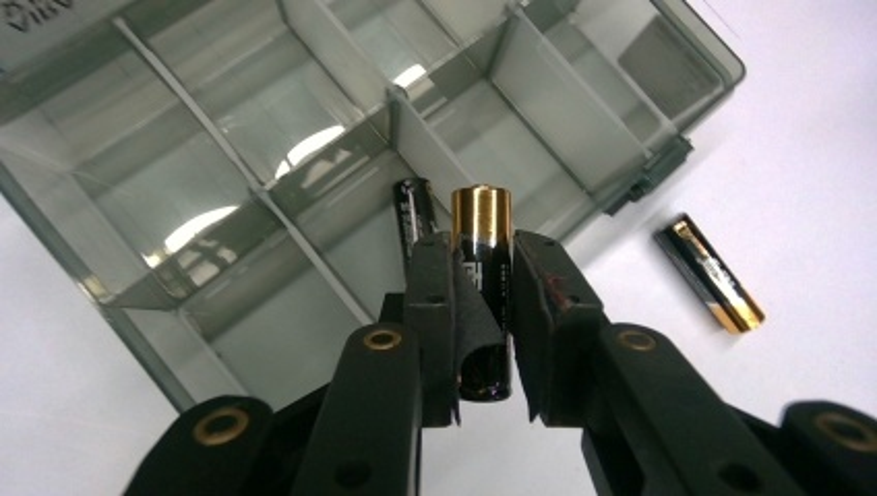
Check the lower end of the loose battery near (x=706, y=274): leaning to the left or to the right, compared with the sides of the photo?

Right.

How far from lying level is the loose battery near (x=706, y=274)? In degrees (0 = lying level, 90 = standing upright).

0°.

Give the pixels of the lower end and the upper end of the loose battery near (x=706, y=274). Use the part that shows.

(x=748, y=331) and (x=668, y=222)

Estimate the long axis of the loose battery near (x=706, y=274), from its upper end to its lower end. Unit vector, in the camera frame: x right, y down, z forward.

x=0.58, y=0.82, z=-0.06

